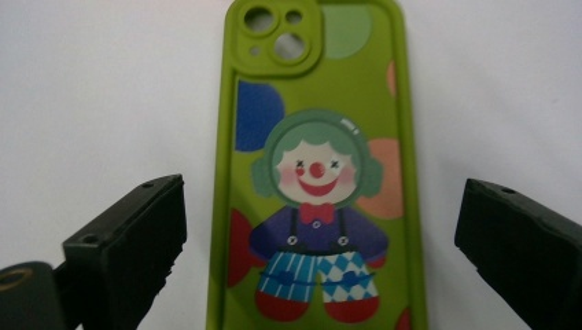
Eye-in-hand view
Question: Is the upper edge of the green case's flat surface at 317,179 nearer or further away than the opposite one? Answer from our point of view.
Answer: further away

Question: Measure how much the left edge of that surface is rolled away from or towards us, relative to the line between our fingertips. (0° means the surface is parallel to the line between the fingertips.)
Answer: away from us by 3°

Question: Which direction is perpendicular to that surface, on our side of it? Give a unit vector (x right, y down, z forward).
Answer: x=-0.04, y=-0.20, z=-0.98

